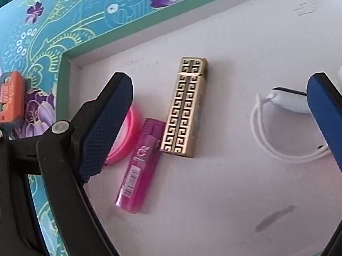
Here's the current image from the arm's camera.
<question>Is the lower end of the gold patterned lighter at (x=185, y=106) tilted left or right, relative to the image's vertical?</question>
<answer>left</answer>
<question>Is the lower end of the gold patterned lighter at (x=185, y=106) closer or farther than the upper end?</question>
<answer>closer</answer>
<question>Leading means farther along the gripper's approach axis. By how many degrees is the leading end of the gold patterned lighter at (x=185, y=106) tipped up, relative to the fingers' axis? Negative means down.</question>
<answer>36</answer>
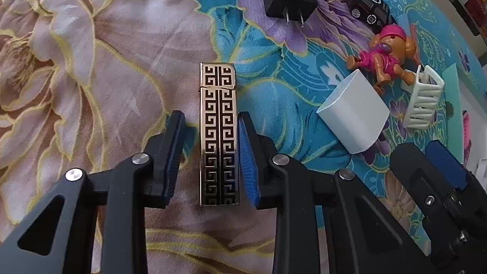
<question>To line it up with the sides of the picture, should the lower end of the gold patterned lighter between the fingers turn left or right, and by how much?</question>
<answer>0 degrees</answer>
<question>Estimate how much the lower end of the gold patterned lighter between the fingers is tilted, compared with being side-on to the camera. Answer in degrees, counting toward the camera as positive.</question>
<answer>7</answer>
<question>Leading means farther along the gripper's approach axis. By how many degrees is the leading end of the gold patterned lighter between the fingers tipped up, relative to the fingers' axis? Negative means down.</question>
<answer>49</answer>
